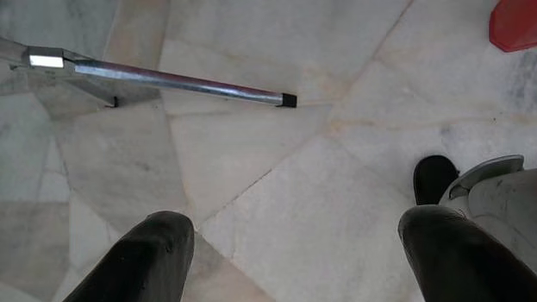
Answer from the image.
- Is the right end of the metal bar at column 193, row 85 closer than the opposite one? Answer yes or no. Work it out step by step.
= Ends: right column 296, row 101; left column 73, row 65
Axis, left to right (right, down, forward): x=0.77, y=0.02, z=0.63
Result: No
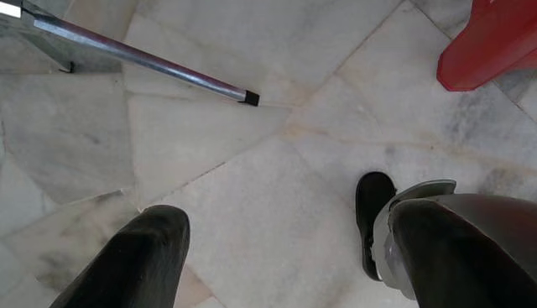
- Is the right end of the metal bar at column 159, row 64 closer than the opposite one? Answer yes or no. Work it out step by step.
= Ends: right column 258, row 101; left column 32, row 16
Axis, left to right (right, down, forward): x=0.67, y=0.14, z=0.73
Result: No
